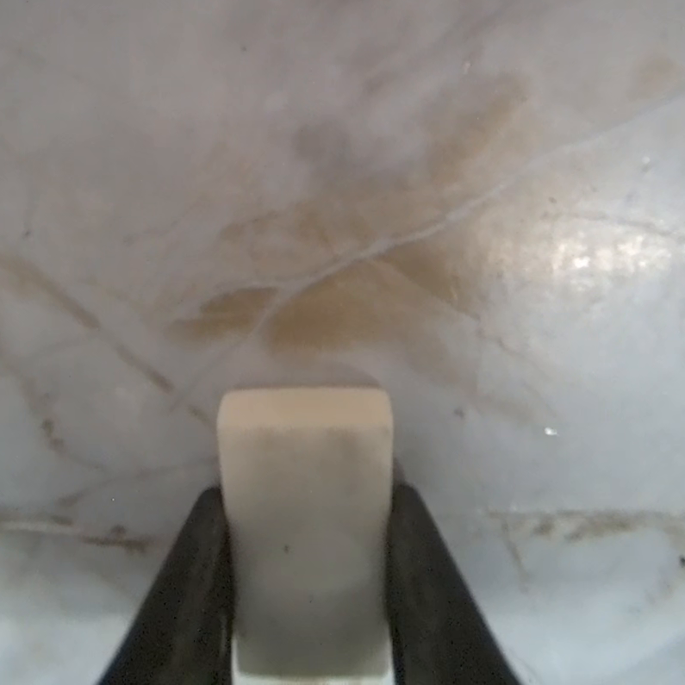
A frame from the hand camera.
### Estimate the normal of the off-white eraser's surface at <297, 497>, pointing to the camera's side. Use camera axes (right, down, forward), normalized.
x=0.11, y=0.24, z=-0.97

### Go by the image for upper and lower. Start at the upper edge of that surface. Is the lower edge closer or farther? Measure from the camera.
Farther.

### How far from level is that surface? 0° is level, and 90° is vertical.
17 degrees.

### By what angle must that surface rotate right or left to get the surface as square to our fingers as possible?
Turn it 4 degrees left.

